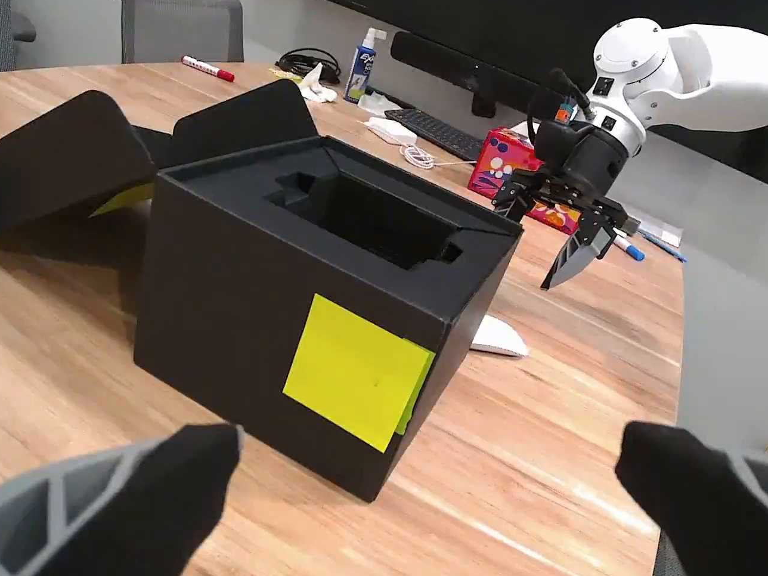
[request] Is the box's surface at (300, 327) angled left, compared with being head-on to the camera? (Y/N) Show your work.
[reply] Normal (right, down, forward): [-0.40, 0.33, -0.85]
Result: Y
